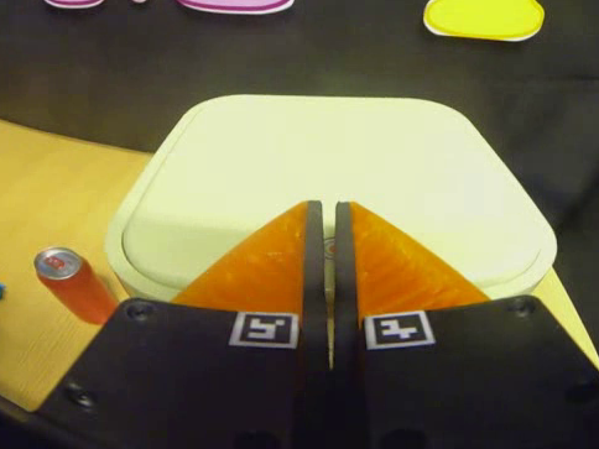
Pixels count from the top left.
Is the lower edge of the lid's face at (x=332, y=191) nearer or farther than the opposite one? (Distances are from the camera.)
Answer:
nearer
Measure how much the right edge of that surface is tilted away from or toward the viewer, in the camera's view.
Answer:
3 degrees away from the viewer
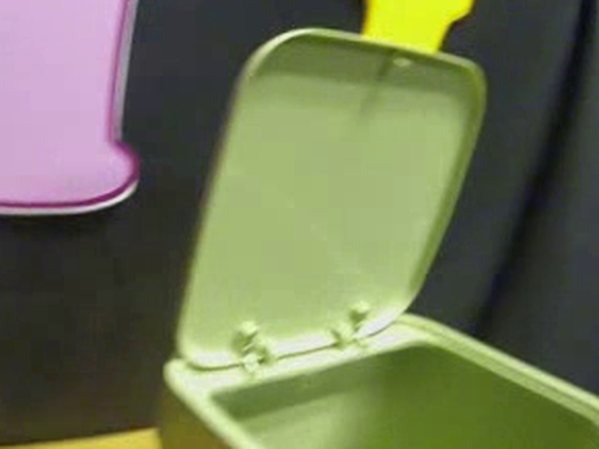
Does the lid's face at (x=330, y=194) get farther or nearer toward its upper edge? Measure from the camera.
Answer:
nearer
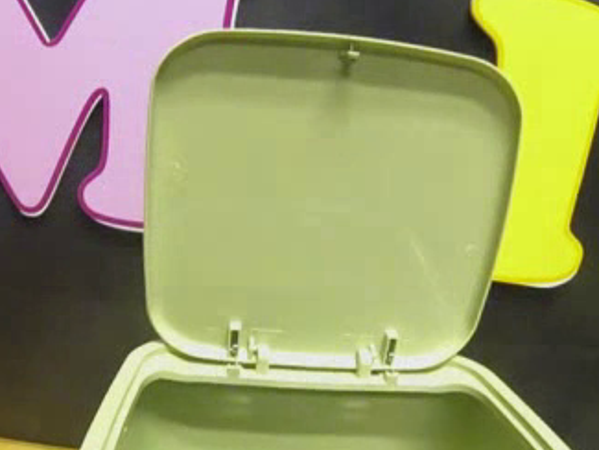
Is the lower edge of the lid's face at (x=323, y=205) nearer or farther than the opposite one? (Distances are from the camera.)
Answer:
farther
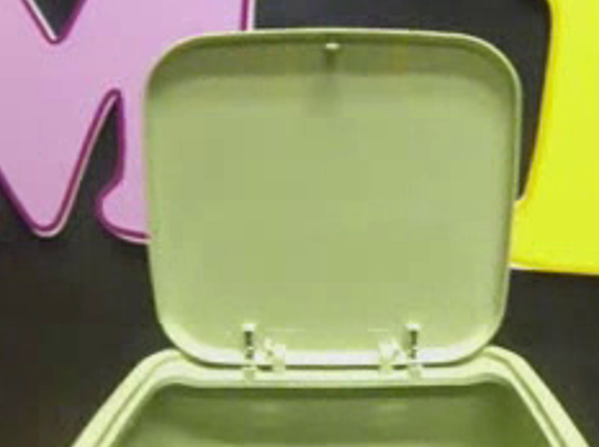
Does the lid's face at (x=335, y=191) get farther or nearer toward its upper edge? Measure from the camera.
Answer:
nearer
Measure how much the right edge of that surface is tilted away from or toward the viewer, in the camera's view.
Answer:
0 degrees
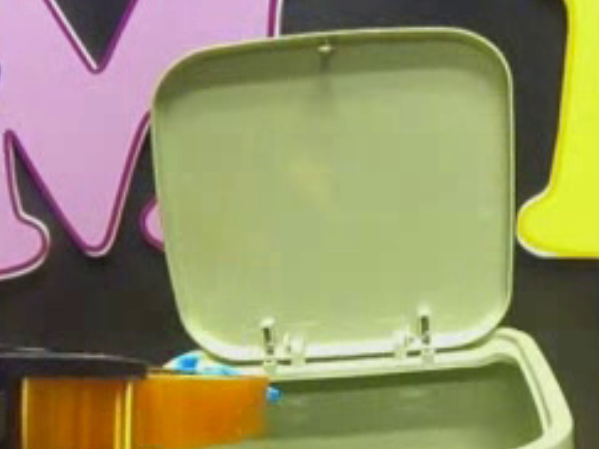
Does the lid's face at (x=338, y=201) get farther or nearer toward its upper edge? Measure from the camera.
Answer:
nearer
